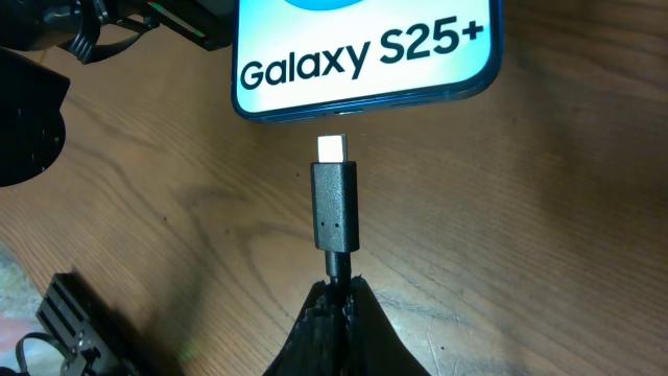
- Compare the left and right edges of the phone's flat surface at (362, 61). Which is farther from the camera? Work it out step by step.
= Normal (right, down, forward): (-0.42, -0.07, -0.91)
Result: The left edge
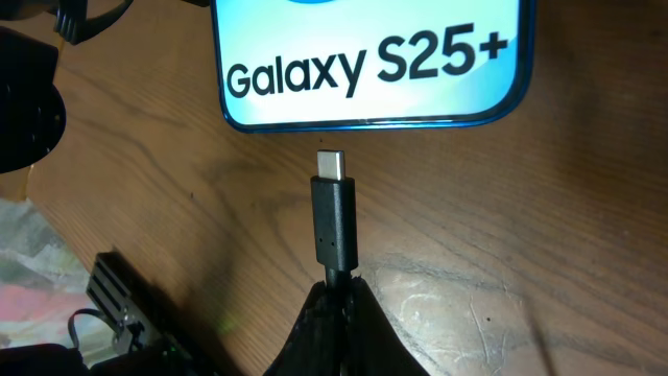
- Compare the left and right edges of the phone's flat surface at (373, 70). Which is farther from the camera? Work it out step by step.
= Normal (right, down, forward): (-0.49, 0.19, -0.85)
Result: The left edge
